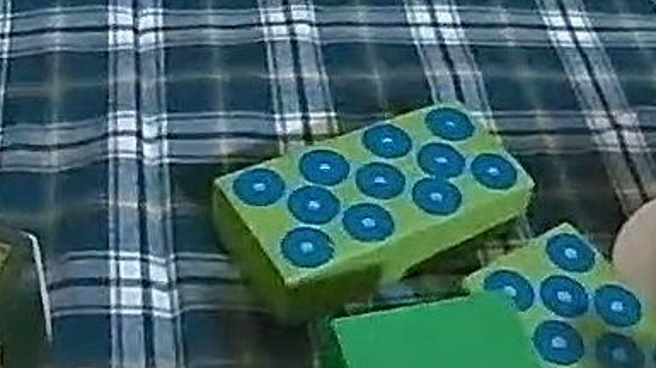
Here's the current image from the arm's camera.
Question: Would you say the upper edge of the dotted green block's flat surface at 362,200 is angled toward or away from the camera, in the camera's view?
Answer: away

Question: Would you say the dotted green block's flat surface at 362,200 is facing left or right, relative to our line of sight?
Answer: right

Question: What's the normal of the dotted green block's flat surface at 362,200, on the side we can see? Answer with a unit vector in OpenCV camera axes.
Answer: x=0.14, y=-0.67, z=-0.73

